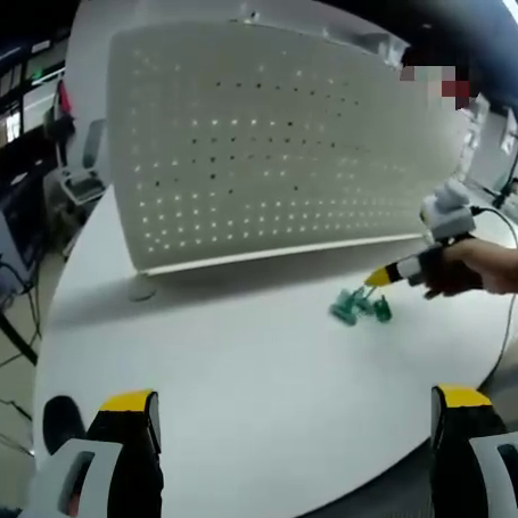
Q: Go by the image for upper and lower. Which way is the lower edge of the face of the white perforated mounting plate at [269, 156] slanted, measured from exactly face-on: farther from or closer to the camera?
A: Farther
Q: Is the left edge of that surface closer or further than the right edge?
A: Closer
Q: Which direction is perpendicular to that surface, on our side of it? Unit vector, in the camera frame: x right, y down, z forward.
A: x=0.30, y=0.60, z=-0.74
